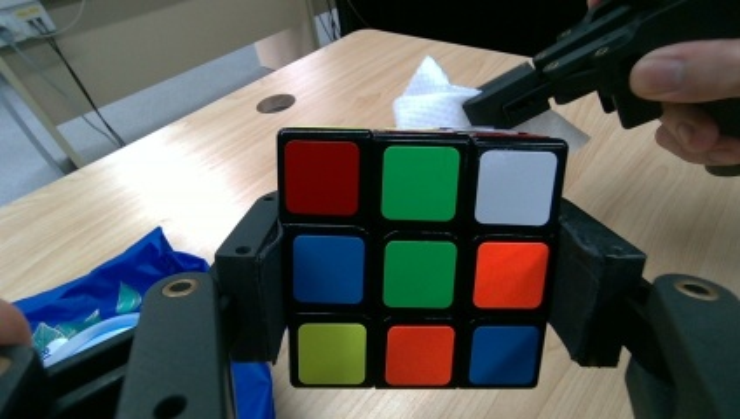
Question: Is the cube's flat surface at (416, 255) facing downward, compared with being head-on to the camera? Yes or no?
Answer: Yes

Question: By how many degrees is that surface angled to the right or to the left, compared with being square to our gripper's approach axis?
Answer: 0 degrees

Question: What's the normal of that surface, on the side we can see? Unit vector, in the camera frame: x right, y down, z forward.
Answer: (-0.01, 0.19, -0.98)

